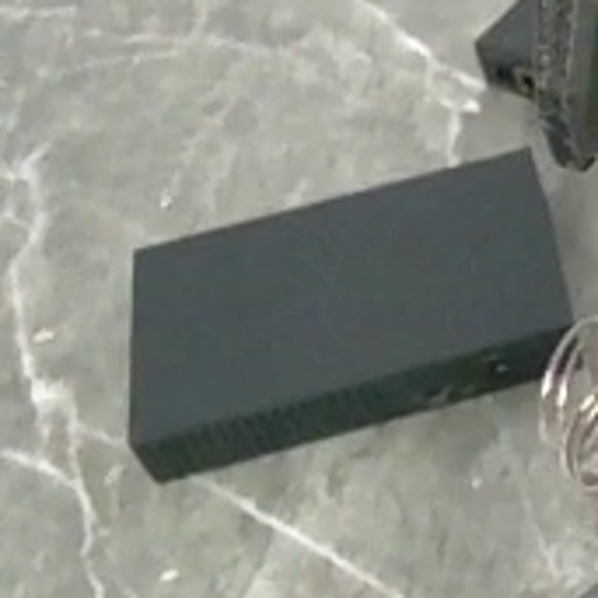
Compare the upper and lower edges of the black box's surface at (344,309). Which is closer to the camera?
the lower edge
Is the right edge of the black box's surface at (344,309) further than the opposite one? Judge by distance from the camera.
nope
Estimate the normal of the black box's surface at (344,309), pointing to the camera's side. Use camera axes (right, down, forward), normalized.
[-0.32, -0.64, -0.69]
